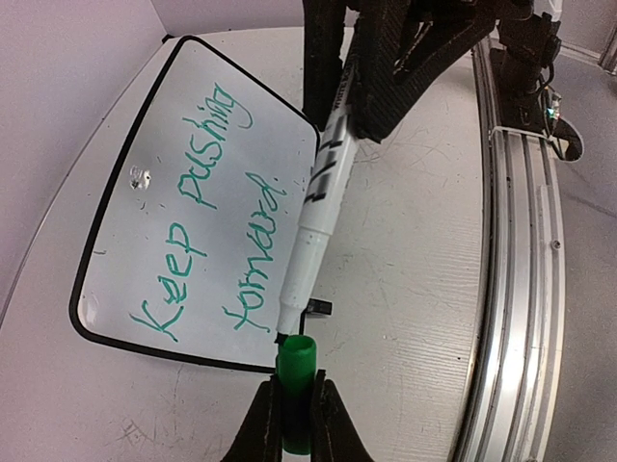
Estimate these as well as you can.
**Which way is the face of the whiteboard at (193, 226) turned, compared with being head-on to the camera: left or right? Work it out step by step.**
Normal (right, down, forward): (0.73, -0.21, -0.64)
Result: Right.

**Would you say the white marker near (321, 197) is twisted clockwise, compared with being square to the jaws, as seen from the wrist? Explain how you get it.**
Ends: upper (355, 60); lower (286, 335)
Axis, lower to upper (right, down, forward): (0.24, -0.97, -0.10)
Fingers: (-0.02, -0.45, 0.89)
Result: Yes.

